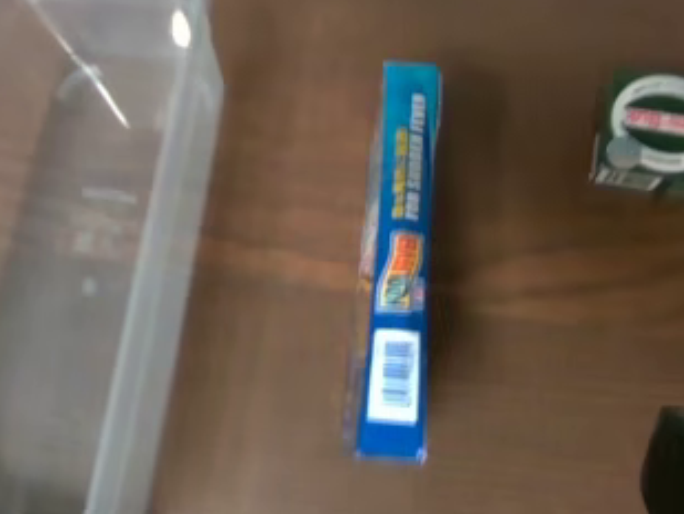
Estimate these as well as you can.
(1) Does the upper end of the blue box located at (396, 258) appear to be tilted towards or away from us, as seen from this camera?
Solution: away
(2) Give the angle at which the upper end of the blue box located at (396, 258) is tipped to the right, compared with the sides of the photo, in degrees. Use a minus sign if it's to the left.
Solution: 3
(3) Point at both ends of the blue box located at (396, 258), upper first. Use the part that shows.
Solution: (407, 64) and (384, 460)
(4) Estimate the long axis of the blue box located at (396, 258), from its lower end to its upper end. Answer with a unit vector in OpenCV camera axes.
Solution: [0.08, -0.97, 0.25]
